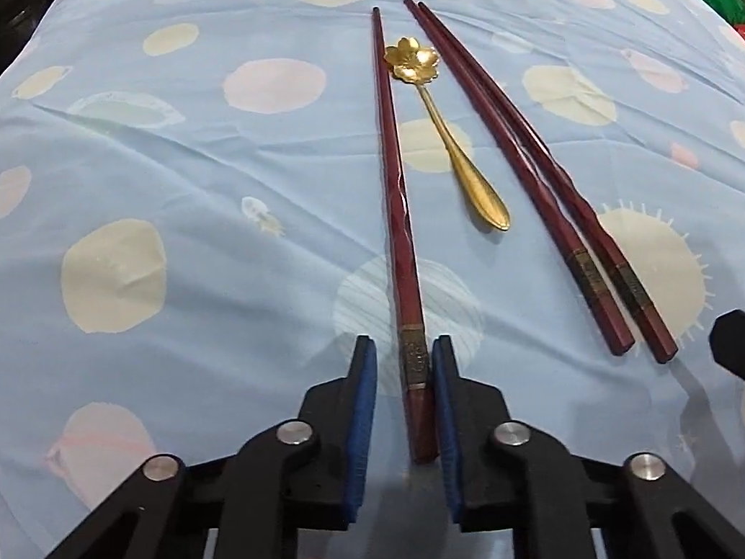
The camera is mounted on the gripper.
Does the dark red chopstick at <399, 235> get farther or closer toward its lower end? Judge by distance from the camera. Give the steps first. Ends: lower <425, 463>; upper <375, 7>
Axis, upper to lower (right, down, forward): [0.06, 0.88, -0.48]
Result: closer
